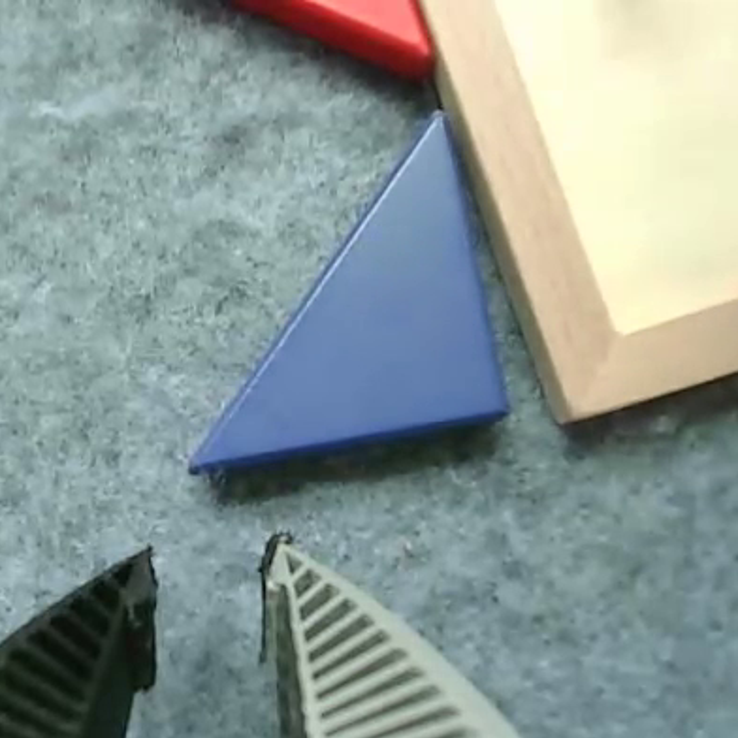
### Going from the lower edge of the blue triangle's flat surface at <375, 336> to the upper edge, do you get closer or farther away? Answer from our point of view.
Farther away.

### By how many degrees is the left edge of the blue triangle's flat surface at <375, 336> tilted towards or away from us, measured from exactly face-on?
4° towards.

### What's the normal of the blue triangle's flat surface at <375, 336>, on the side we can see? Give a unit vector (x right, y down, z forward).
[0.05, -0.19, -0.98]

